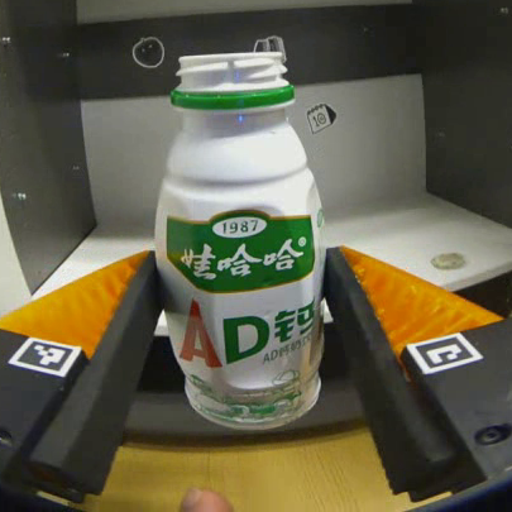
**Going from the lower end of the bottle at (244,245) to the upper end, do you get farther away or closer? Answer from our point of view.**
closer

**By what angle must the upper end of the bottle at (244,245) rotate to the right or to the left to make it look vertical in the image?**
turn it right by 5 degrees

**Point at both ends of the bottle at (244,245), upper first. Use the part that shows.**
(227,53) and (263,429)

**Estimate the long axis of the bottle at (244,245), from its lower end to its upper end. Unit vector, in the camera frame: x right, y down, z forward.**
(-0.07, -0.91, -0.41)

